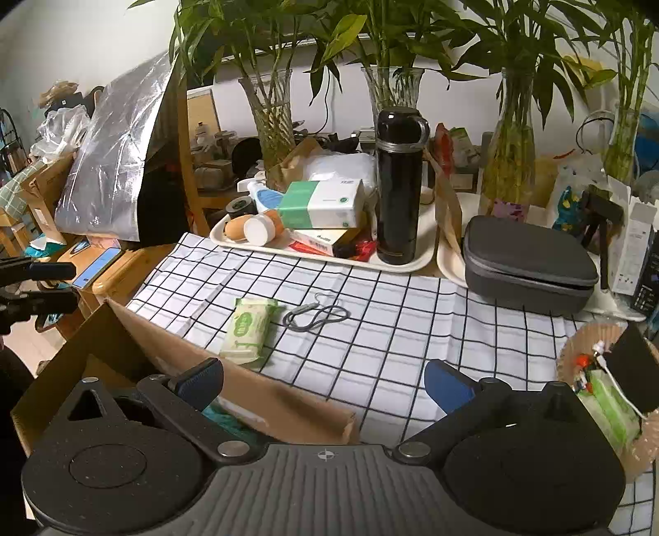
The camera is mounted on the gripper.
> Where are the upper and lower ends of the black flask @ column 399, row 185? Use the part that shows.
column 399, row 107 and column 395, row 264
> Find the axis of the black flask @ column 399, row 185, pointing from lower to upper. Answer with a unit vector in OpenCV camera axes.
x=-0.09, y=-0.75, z=-0.65
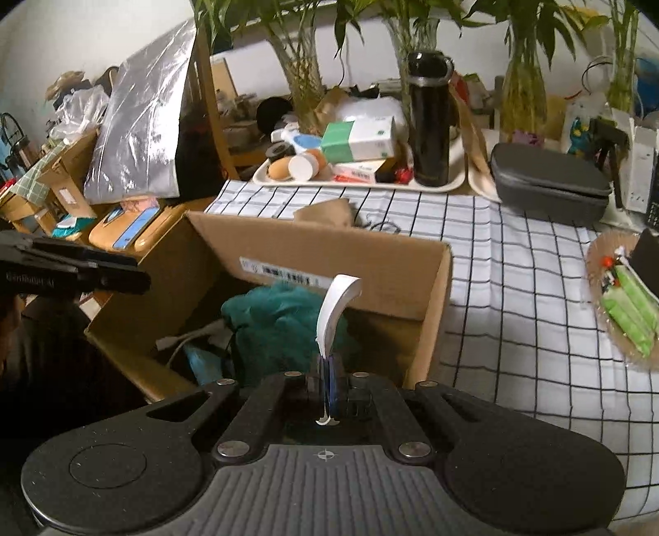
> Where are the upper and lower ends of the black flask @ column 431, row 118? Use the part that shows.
column 428, row 51 and column 429, row 186
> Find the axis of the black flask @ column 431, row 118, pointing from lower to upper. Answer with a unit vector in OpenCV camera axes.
x=-0.16, y=-0.65, z=-0.74
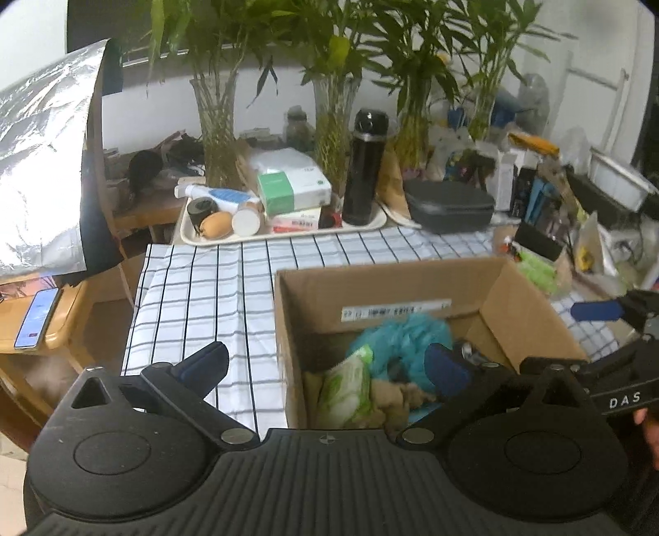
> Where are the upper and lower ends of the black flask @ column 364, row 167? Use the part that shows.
column 372, row 109 and column 355, row 225
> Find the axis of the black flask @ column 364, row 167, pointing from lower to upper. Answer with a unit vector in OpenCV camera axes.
x=0.09, y=-0.76, z=-0.64
